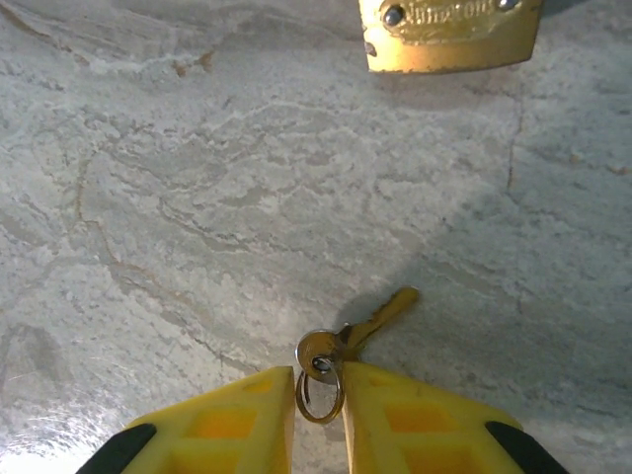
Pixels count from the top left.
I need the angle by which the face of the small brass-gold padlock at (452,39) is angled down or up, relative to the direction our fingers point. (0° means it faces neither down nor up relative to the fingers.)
31 deg down
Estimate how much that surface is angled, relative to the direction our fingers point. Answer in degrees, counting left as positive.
13
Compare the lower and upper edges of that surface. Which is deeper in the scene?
the lower edge
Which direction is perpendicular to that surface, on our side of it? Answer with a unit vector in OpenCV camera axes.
x=-0.18, y=0.82, z=-0.55
